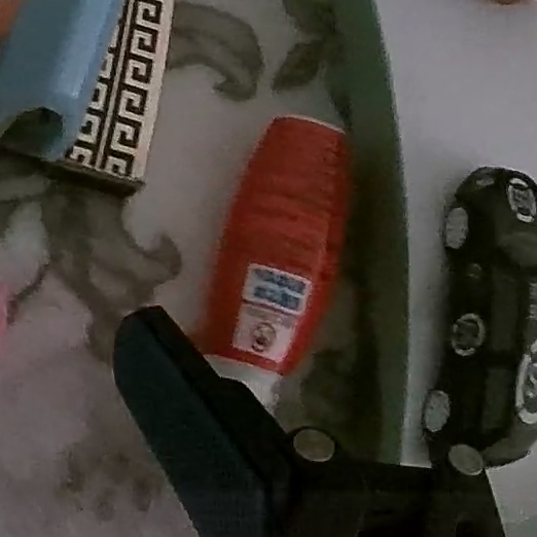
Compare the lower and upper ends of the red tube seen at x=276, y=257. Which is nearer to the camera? Lower
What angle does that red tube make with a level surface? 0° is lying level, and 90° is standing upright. 0 degrees
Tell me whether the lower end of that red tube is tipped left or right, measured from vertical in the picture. Left
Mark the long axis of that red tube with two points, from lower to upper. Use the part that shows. x=230, y=392 and x=308, y=118
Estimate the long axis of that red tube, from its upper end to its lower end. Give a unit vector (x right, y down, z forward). [-0.27, 0.94, -0.21]
